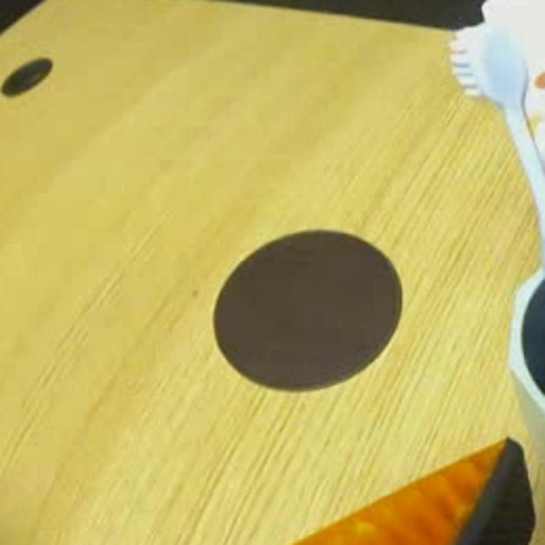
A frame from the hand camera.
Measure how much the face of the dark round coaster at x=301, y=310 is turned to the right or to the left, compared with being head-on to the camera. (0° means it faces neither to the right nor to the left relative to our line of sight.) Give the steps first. Normal (right, down, forward): (-0.38, -0.55, -0.74)
Result: 25° left
